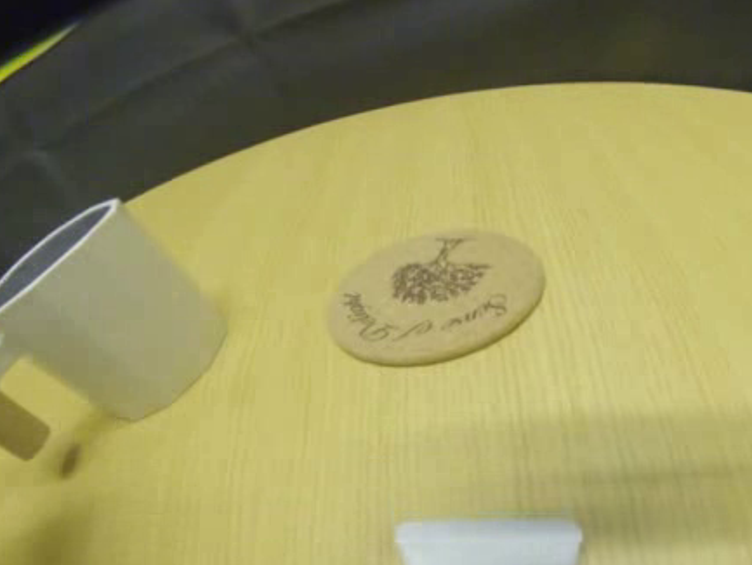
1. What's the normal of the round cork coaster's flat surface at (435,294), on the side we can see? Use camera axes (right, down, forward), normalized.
x=-0.32, y=-0.73, z=-0.60
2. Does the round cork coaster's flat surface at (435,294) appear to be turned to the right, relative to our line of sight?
No.
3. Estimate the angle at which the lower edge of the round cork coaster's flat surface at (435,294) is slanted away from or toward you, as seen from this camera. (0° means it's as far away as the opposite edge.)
48° toward me.
